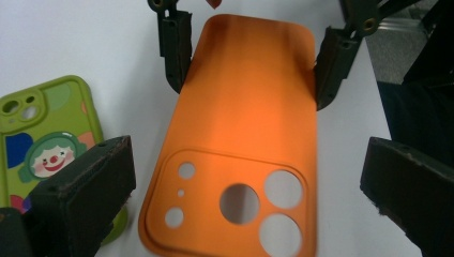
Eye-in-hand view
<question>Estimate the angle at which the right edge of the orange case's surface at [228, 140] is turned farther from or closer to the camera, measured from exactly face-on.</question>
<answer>2° farther</answer>
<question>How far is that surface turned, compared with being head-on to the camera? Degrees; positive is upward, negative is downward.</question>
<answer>27</answer>
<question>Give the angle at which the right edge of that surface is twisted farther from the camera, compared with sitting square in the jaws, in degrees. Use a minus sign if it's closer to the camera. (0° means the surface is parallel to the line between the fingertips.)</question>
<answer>2</answer>
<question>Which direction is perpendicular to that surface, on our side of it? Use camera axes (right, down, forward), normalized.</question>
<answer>[0.03, -0.49, -0.87]</answer>
